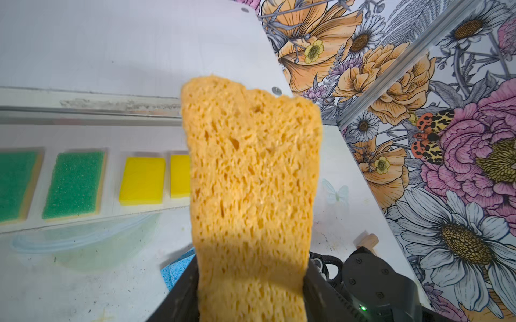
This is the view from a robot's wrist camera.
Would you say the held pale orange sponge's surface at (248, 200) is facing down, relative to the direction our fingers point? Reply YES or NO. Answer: NO
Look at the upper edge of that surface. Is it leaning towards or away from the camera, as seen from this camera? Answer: towards the camera
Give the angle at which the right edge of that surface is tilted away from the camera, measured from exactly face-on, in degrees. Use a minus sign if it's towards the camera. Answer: 8
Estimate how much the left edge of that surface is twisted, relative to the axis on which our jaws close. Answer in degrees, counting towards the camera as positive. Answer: 8
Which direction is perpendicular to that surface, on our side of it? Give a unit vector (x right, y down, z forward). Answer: [0.18, 0.09, -0.98]
